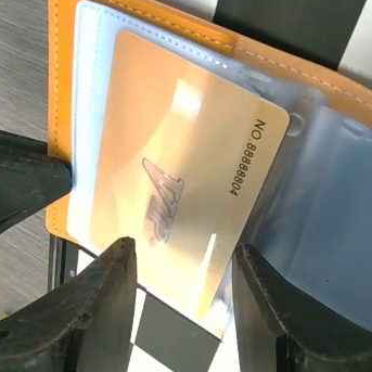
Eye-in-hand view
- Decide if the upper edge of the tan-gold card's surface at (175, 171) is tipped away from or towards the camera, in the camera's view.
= towards
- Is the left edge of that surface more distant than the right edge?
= yes
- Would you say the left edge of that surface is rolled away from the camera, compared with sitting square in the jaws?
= yes
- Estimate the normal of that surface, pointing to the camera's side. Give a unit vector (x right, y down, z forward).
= x=-0.54, y=0.41, z=-0.74
